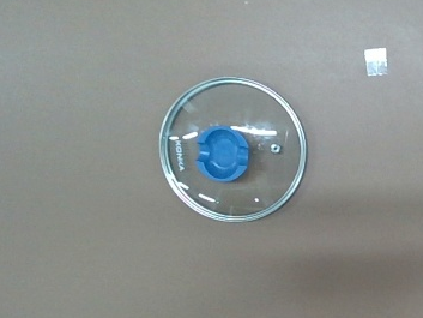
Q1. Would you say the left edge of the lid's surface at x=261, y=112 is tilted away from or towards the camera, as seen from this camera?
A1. Away.

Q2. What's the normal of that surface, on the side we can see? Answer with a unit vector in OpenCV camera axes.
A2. x=-0.31, y=0.09, z=-0.94

